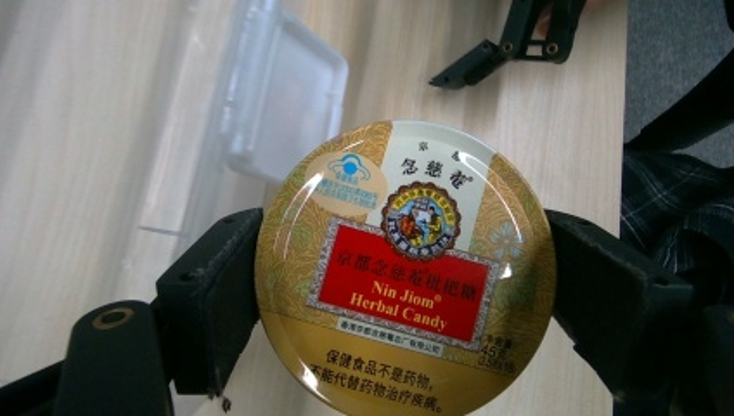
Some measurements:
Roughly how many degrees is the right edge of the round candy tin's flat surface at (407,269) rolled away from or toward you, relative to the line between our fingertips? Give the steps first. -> Normal (right, down, forward): x=0.01, y=-0.03, z=-1.00
Line between the fingertips: x=1.00, y=0.00, z=0.00
Result: 0°
